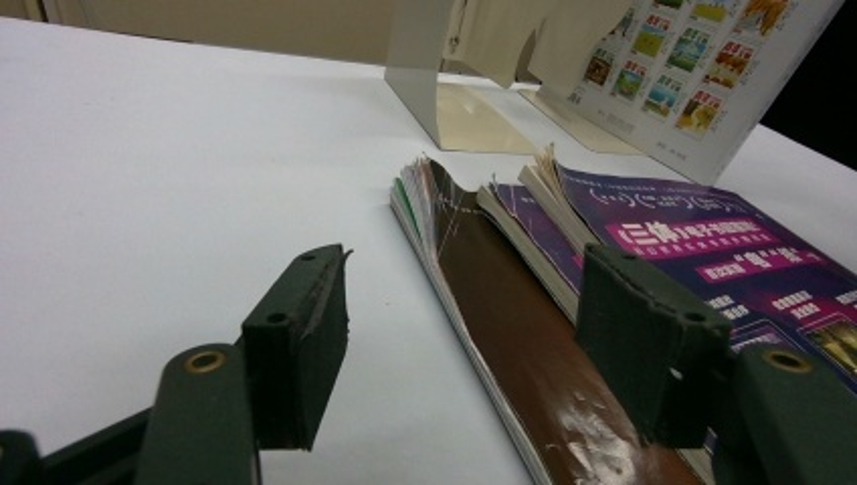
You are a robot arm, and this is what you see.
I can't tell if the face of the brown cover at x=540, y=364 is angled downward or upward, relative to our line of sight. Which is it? Up.
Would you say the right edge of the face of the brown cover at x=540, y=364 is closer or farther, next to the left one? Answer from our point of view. Farther.
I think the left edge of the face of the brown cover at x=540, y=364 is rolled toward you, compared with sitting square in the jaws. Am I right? Yes.
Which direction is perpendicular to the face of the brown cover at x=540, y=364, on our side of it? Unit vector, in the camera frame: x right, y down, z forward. x=0.25, y=-0.77, z=-0.58
